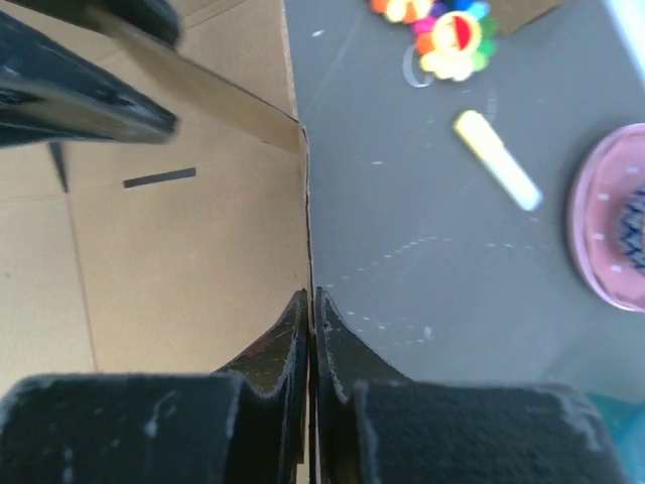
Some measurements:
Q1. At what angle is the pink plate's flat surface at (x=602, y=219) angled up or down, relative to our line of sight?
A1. 1° down

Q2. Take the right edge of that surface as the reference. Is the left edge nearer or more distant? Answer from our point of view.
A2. nearer

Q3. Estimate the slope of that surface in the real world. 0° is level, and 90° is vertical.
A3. 1°

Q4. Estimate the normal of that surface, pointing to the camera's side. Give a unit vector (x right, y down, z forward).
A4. (0.36, 0.05, -0.93)

